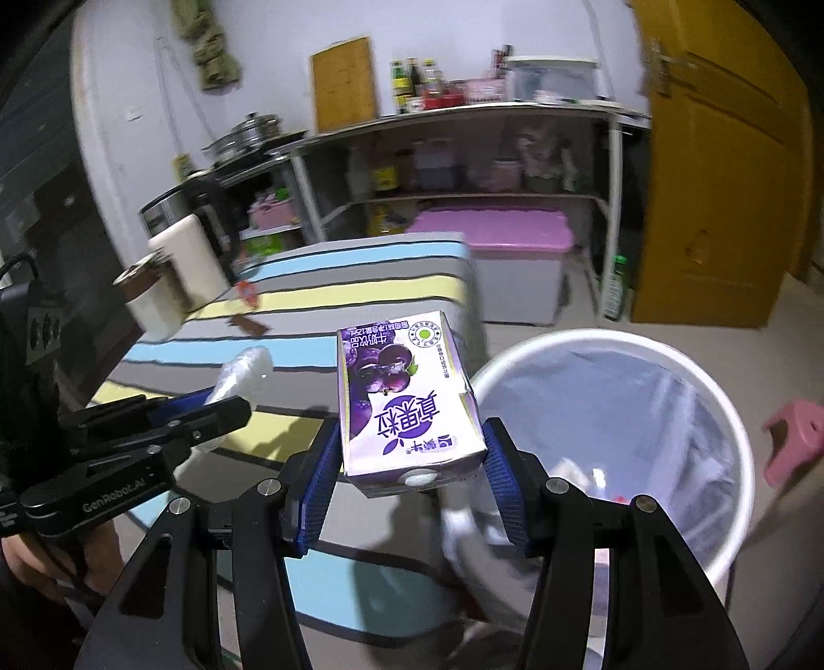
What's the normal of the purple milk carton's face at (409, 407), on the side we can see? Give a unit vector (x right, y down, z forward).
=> x=-0.05, y=-0.65, z=-0.76
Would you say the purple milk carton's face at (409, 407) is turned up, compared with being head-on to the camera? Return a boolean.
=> True
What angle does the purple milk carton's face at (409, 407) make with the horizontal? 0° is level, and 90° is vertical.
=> 13°.
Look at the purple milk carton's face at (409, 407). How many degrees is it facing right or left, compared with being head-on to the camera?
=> 4° left.
